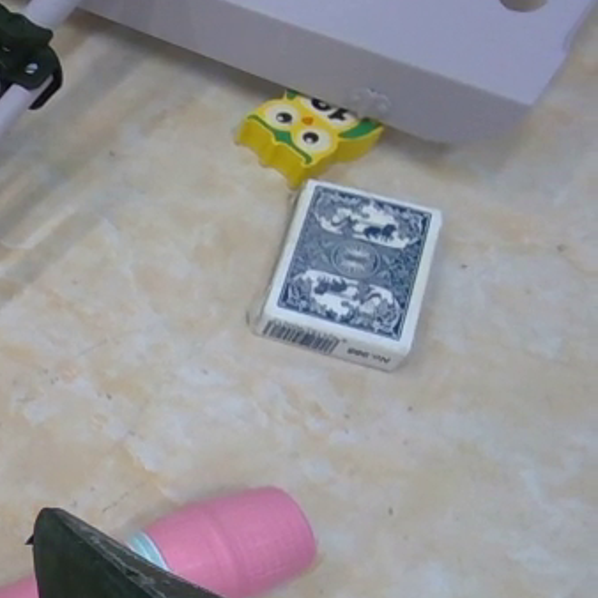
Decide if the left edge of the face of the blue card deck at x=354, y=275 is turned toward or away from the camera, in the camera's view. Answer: Toward
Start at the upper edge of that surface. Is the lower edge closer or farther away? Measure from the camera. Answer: Closer
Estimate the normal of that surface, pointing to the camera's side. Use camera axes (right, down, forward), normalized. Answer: [0.29, -0.54, -0.79]
